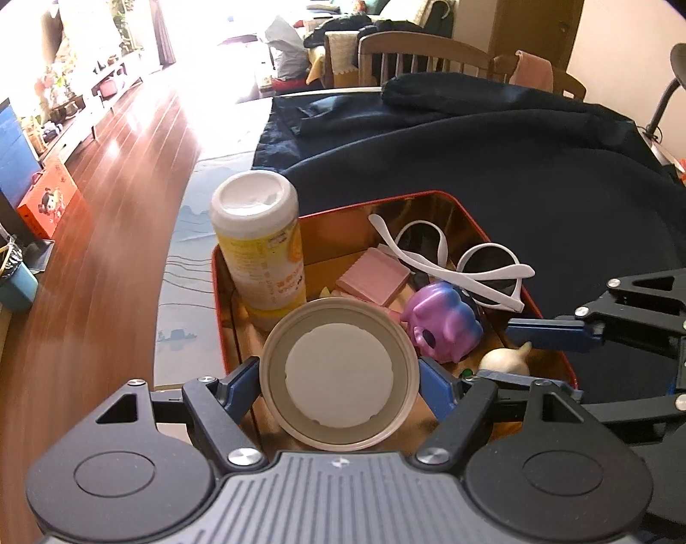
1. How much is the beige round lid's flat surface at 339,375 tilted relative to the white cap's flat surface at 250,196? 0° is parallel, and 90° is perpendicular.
11°
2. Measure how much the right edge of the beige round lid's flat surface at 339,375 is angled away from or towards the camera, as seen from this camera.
1° away
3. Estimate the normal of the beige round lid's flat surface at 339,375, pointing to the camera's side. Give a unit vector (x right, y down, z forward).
[0.03, -0.39, -0.92]
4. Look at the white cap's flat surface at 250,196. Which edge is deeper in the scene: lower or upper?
upper
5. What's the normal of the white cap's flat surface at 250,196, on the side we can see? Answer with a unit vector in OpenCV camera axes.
[0.06, -0.56, -0.83]
